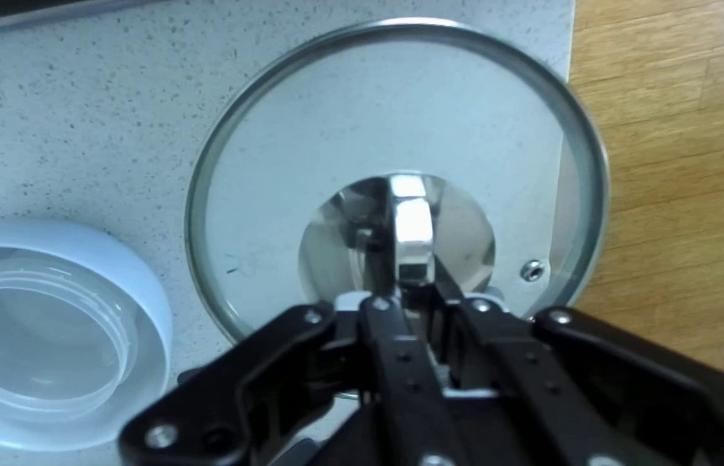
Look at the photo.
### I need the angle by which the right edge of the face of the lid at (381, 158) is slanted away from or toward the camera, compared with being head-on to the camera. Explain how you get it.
Normal (right, down, forward): [0.12, 0.37, -0.92]
Result: away from the camera by 10 degrees

